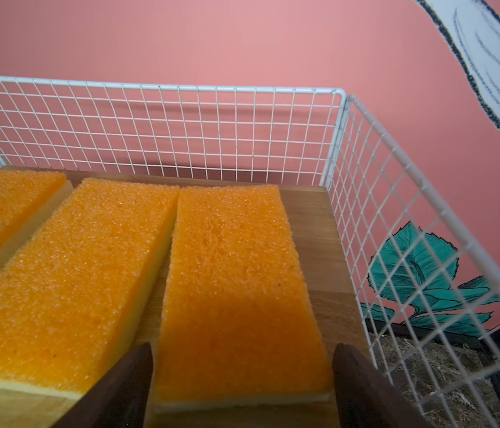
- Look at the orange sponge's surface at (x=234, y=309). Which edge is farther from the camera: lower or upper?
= Upper.
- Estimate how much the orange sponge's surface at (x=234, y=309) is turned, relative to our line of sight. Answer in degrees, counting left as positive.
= 0
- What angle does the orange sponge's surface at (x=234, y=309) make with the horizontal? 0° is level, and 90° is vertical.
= 2°.
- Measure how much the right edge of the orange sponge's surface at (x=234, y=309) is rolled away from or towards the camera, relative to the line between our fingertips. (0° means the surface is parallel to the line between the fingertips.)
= Away by 1°.
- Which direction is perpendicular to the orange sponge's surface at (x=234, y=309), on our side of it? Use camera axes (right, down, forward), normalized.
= (0.06, -0.71, -0.70)
